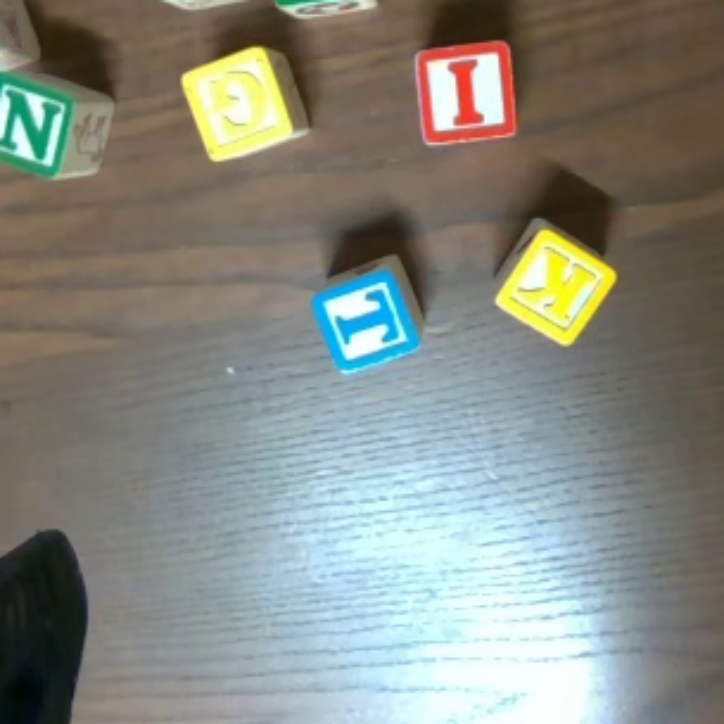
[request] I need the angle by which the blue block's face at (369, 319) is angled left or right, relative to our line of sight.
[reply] left by 8 degrees
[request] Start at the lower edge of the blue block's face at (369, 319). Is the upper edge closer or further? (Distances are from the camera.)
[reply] closer
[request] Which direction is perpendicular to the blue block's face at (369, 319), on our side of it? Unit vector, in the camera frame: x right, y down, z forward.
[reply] [-0.14, 0.31, -0.94]
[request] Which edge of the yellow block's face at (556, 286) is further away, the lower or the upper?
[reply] lower
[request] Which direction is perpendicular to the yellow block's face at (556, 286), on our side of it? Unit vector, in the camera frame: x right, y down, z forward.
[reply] [-0.13, 0.30, -0.94]
